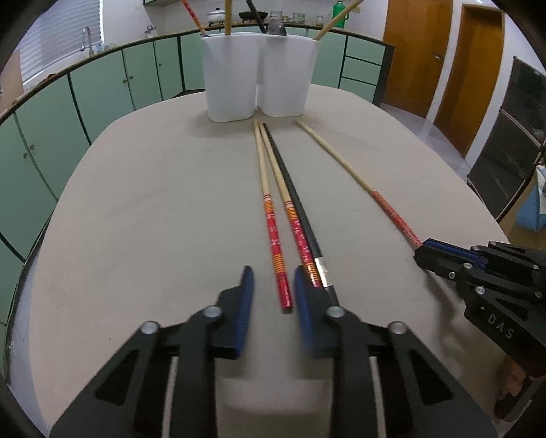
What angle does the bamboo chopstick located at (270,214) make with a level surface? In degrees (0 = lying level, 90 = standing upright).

0°

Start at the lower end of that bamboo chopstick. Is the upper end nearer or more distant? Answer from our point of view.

More distant

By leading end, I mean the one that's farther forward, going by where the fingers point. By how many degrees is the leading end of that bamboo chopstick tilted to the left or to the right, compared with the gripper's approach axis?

To the left by 9°

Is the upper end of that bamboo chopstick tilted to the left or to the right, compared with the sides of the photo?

To the left

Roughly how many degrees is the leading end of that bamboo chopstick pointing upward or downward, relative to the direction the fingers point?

Upward by 37°

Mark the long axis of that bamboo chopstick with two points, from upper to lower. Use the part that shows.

(255,119) and (286,309)

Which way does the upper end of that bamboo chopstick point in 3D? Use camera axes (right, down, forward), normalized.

x=-0.13, y=-0.77, z=0.62

